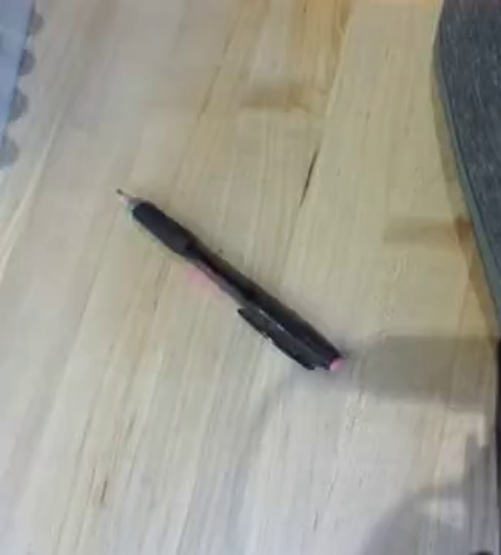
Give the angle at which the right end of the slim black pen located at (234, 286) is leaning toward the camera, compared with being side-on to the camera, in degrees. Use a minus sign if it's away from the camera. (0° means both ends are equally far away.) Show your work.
Ends: right (335, 370); left (118, 189)
Axis, left to right (right, down, forward): [0.67, 0.60, -0.44]
Result: 28
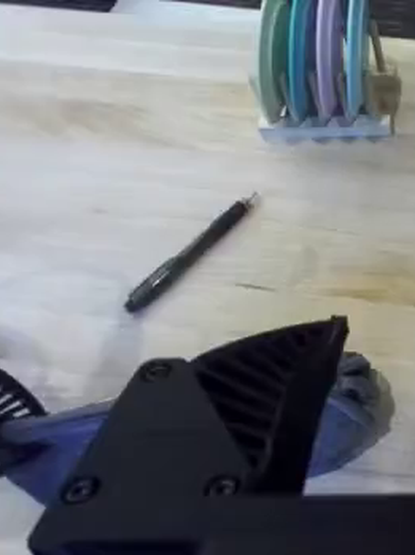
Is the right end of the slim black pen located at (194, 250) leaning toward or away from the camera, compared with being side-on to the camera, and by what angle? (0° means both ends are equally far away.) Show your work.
Ends: right (256, 194); left (127, 310)
Axis, left to right (right, down, forward): [0.70, -0.71, 0.08]
Result: 6° away from the camera
